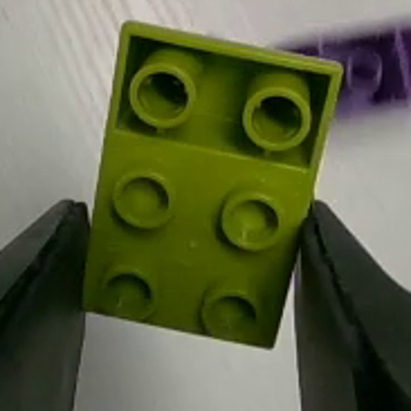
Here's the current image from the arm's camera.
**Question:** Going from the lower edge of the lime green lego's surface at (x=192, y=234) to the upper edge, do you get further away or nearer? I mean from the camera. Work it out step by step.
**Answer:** Normal (right, down, forward): [-0.08, 0.40, -0.91]
Result: Nearer.

